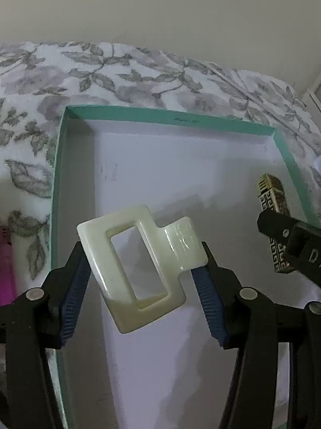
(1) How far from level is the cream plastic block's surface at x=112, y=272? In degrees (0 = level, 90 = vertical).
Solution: 8 deg
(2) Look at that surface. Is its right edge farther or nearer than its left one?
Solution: Farther
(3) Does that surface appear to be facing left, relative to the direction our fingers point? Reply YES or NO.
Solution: NO
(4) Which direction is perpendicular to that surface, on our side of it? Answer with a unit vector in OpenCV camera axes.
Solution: x=0.39, y=-0.32, z=-0.87
